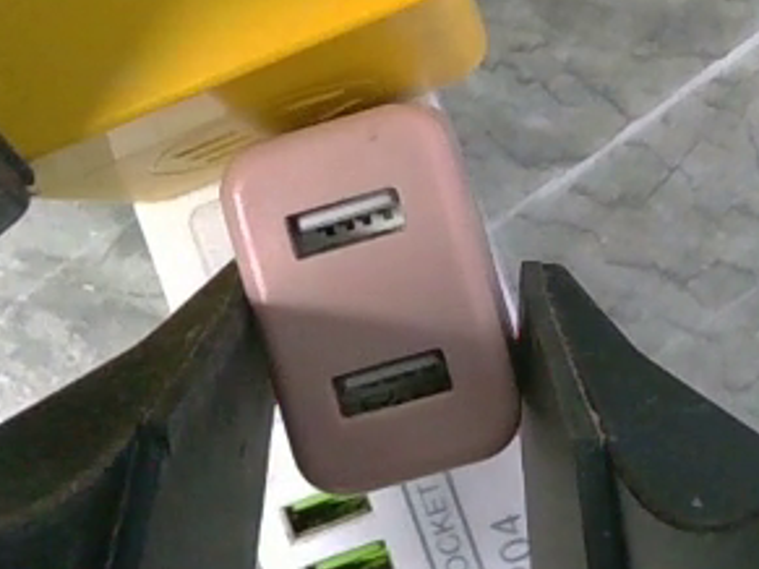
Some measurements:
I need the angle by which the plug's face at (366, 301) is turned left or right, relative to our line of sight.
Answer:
5 deg left
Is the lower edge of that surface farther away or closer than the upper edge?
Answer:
farther away
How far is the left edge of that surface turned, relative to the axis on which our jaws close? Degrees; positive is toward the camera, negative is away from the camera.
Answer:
-1
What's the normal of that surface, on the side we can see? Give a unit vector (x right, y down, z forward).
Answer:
(-0.08, 0.13, -0.99)
